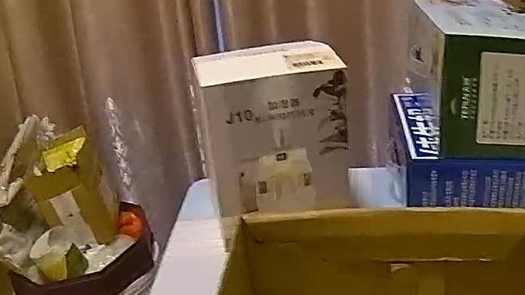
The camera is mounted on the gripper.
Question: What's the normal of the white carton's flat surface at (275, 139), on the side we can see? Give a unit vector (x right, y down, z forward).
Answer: (0.16, 0.34, -0.93)

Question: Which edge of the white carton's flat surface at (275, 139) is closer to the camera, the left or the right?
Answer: left

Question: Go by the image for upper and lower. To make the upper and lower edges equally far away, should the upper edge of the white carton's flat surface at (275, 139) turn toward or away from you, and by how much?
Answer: turn it away from me by 20°

